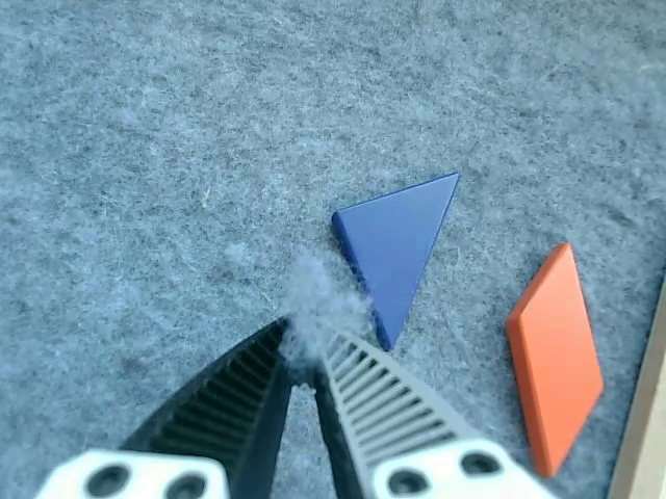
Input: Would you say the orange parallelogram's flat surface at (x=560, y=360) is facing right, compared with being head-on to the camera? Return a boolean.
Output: true
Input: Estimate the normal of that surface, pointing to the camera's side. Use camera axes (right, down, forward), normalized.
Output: (0.17, -0.22, -0.96)
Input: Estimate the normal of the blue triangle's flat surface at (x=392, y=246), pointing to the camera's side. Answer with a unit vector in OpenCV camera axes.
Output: (0.15, -0.21, -0.96)
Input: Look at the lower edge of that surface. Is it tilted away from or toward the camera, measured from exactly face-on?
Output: toward
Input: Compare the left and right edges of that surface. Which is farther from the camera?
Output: right
